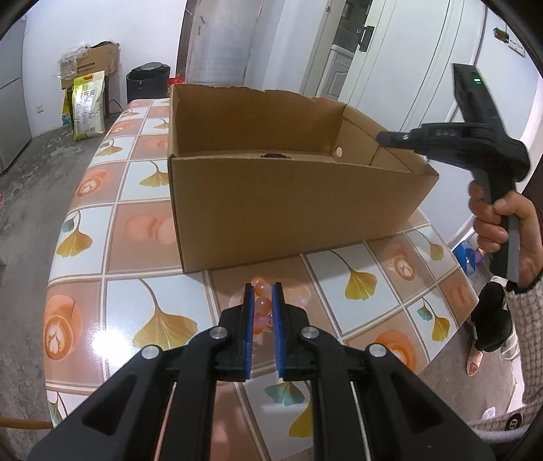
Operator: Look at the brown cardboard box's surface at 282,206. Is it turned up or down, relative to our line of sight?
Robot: Down
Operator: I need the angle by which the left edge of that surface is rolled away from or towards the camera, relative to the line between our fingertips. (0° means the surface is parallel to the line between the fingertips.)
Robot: Towards by 17 degrees
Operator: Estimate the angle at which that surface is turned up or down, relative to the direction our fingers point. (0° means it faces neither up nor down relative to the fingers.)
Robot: Down by 41 degrees
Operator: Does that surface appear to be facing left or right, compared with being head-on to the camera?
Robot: Right
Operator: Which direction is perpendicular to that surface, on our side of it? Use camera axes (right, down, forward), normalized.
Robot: x=0.33, y=0.77, z=-0.55
